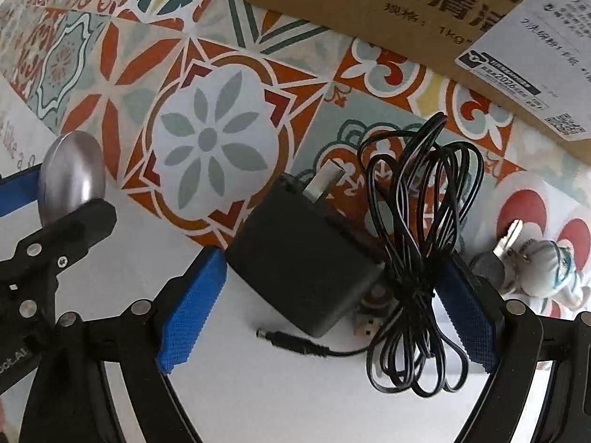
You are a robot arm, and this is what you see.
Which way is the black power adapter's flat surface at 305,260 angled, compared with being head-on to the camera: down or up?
Down.
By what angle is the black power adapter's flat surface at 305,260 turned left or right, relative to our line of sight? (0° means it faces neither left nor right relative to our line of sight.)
Left by 18°.
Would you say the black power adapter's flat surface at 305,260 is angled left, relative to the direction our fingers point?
Yep.
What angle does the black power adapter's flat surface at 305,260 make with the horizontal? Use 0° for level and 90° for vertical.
9°.
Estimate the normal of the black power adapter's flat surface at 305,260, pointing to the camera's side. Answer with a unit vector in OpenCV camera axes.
(-0.32, 0.14, -0.94)
